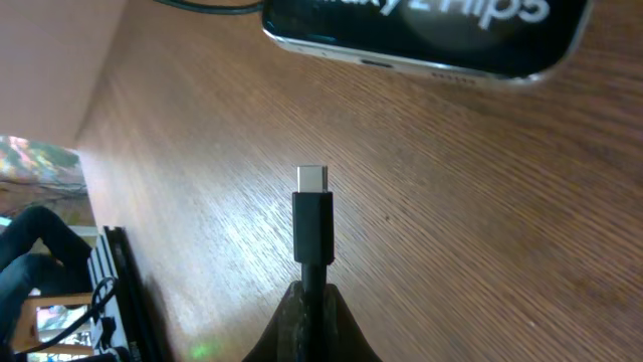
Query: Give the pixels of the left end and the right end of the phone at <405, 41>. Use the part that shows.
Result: <262, 29> and <574, 55>
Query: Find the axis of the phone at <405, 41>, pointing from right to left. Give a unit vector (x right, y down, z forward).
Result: [-0.87, -0.26, 0.42]
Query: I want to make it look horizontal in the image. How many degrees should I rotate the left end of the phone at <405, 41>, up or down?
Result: Turn it 5° down
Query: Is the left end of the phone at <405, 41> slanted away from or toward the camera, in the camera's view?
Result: Away from the camera
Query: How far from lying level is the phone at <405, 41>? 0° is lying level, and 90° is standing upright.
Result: 16°
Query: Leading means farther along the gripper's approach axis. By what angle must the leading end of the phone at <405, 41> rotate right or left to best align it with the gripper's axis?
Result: Turn it 61° right
